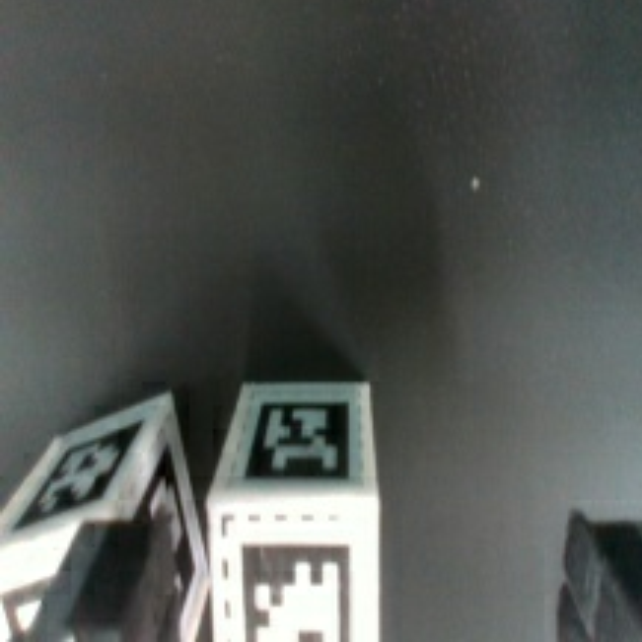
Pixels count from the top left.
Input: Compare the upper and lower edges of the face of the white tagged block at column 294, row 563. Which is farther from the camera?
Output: The lower edge
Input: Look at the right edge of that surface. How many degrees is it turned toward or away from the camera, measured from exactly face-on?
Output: 6 degrees toward the camera
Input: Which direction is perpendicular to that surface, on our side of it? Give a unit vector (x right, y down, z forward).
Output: x=-0.05, y=0.32, z=-0.95
